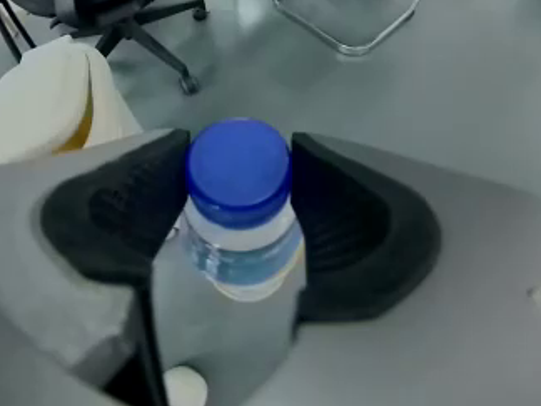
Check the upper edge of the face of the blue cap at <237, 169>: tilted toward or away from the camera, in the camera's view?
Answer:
Away
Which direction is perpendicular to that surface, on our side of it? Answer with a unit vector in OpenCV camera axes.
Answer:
(0.11, -0.14, -0.98)
